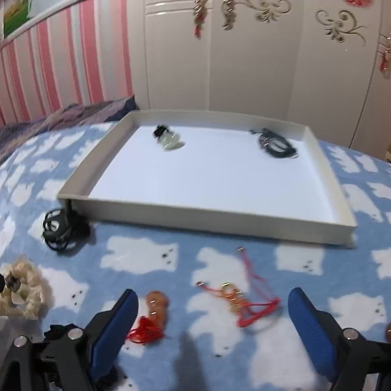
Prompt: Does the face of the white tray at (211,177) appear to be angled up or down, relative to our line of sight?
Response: up

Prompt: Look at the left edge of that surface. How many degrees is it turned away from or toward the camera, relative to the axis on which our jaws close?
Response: 2 degrees toward

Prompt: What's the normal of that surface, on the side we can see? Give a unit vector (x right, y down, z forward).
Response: (-0.02, -0.73, -0.69)

